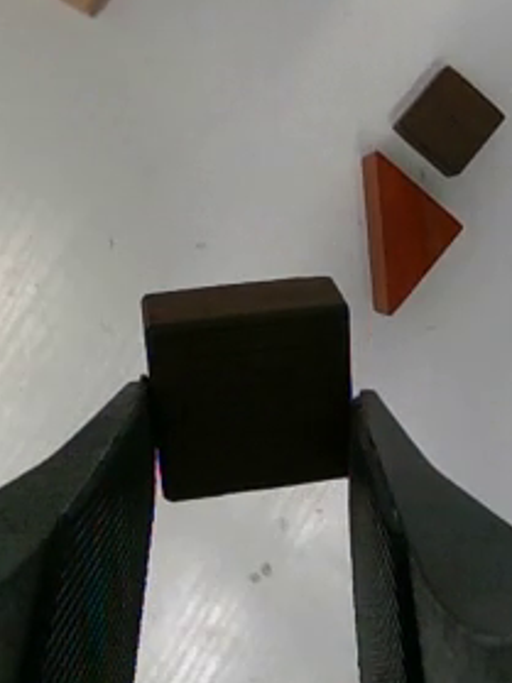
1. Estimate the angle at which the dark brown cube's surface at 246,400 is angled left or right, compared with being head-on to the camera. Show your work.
Normal (right, down, forward): (0.08, 0.38, -0.92)
Result: 4° right
